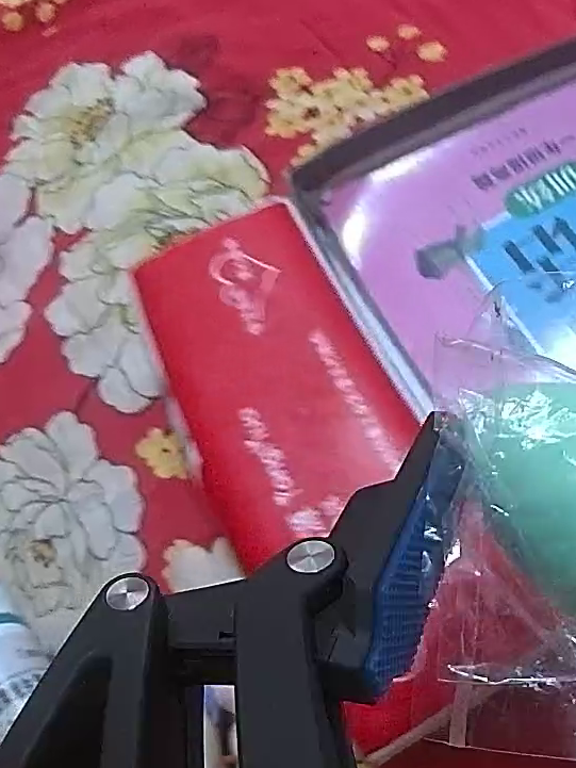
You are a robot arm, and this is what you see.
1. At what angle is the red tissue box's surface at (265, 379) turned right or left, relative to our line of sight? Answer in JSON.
{"direction": "left", "degrees": 16}
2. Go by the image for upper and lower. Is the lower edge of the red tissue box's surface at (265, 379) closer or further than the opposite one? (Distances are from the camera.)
Closer.
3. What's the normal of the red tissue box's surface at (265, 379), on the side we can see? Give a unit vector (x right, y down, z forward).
[-0.21, -0.43, -0.88]
